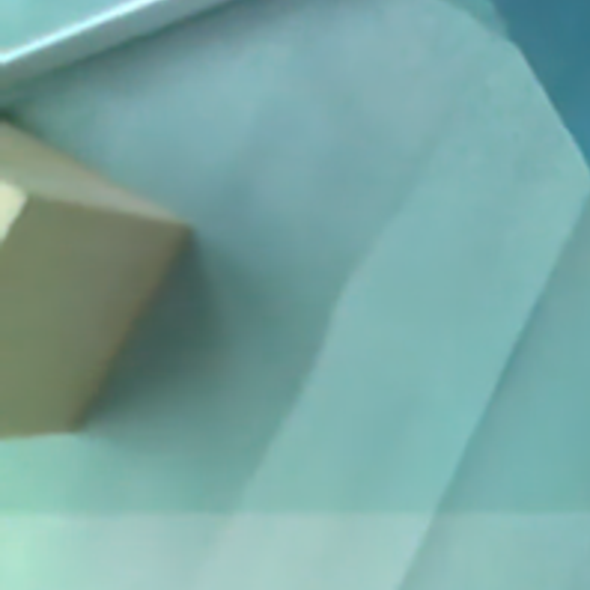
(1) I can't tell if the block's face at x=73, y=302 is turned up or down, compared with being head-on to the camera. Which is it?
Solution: down
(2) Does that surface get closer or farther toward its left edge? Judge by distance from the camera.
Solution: closer
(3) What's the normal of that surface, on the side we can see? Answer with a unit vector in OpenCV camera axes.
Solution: [0.78, 0.48, -0.39]
